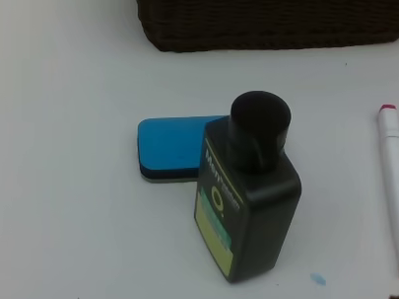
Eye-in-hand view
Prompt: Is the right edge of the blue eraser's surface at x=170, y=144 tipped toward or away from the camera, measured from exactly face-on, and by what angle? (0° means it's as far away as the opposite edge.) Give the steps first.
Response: Normal (right, down, forward): [0.10, -0.56, -0.82]
Result: Away by 4°.

